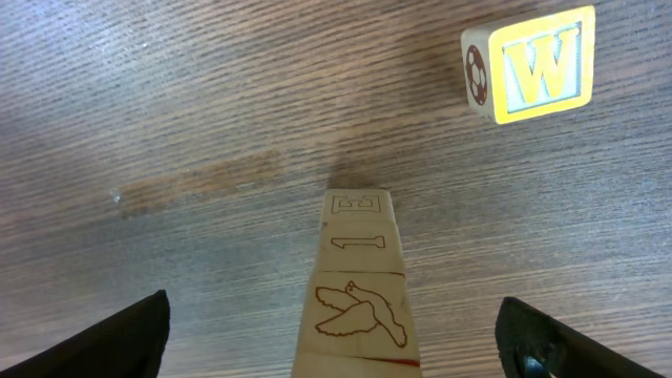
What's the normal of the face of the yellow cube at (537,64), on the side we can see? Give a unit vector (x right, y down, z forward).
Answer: [-0.05, 0.43, -0.90]
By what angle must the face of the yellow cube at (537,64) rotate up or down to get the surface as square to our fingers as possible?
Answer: Turn it up by 1 deg.
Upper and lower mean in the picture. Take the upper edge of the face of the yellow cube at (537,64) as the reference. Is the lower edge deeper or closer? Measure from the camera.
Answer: Deeper.
